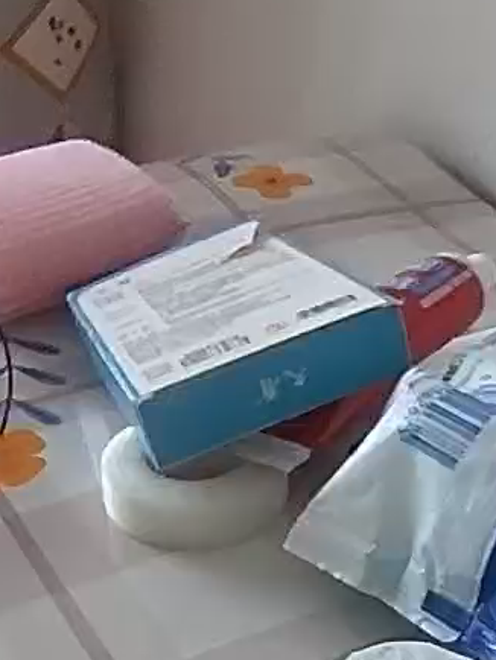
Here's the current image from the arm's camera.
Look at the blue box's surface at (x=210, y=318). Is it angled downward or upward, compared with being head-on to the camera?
up
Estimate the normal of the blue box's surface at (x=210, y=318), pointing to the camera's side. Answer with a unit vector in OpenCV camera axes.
x=-0.23, y=-0.90, z=-0.36
